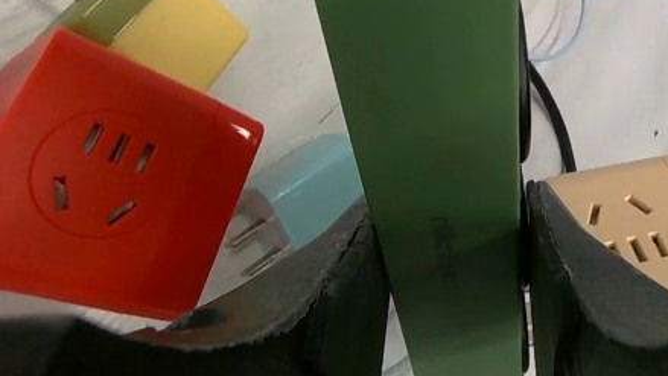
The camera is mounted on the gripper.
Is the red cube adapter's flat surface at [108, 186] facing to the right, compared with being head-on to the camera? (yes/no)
yes
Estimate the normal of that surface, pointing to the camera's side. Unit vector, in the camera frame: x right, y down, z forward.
(0.56, -0.01, -0.83)
